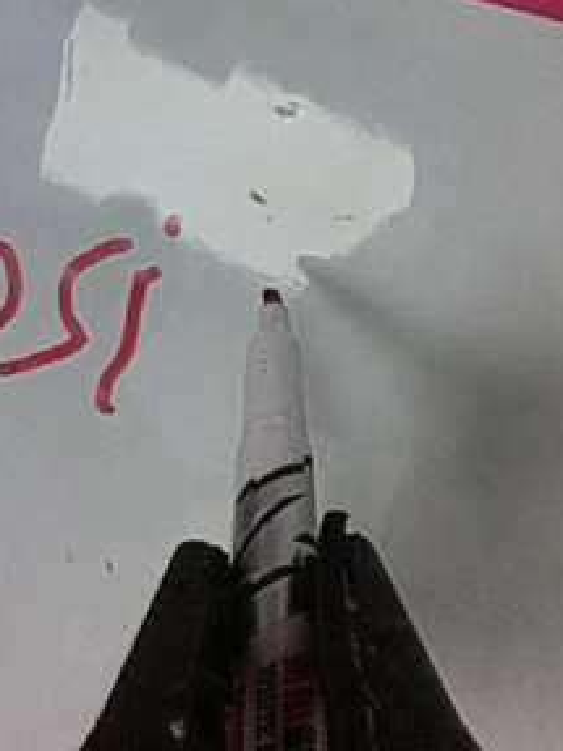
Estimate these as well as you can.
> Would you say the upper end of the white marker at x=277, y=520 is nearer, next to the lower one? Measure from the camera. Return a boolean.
false
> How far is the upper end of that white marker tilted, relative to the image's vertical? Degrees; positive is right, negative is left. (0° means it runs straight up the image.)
0
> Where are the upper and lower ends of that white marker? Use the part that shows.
x=277, y=291 and x=276, y=750
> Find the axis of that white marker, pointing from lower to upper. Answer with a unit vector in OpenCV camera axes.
x=0.00, y=-0.58, z=0.81
